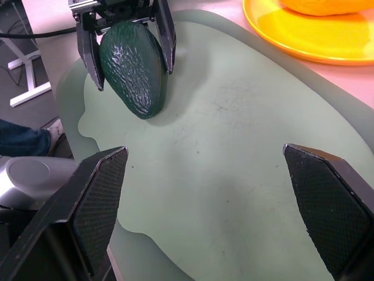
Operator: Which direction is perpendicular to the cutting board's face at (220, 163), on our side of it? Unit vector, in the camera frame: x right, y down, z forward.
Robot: x=-0.16, y=-0.51, z=-0.84
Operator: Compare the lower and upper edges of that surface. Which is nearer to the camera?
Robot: the lower edge
